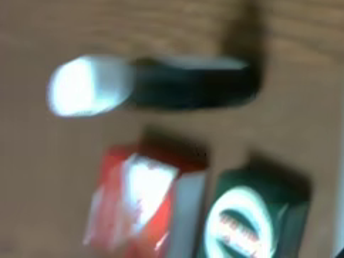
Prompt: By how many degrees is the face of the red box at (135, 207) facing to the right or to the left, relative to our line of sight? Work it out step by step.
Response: Normal (right, down, forward): x=-0.81, y=0.07, z=-0.59
Result: Left by 57°.

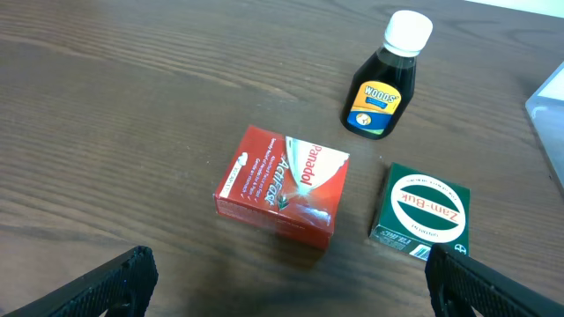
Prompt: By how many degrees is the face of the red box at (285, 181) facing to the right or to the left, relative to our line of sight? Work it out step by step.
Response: Normal (right, down, forward): x=0.08, y=-0.56, z=-0.83
Result: Right by 6°.

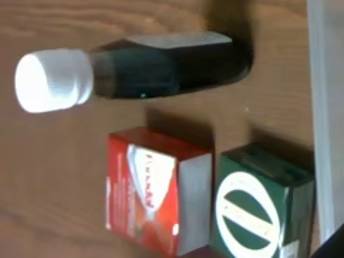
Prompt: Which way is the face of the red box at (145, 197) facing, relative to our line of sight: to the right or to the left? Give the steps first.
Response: Normal (right, down, forward): x=-0.83, y=0.21, z=-0.52
Result: Left.

